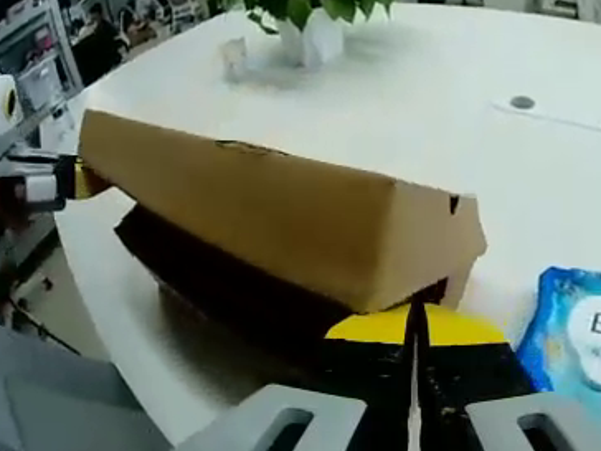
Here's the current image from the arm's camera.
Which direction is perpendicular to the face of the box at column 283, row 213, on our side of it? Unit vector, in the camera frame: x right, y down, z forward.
x=-0.58, y=-0.01, z=-0.81

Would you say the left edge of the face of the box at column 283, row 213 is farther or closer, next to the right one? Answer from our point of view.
farther

